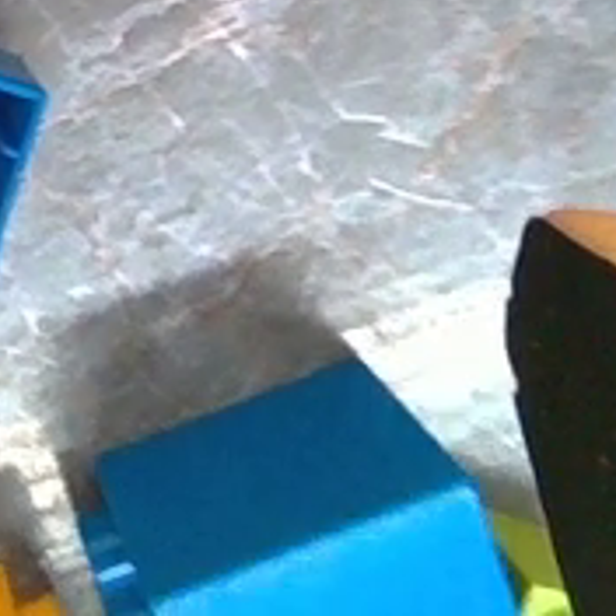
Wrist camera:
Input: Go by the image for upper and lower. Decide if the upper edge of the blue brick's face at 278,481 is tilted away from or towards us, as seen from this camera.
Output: Away.
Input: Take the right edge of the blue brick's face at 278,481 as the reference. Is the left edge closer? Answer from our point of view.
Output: Nope.
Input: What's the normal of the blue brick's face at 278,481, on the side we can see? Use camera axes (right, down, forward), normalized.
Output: x=-0.26, y=-0.85, z=-0.46
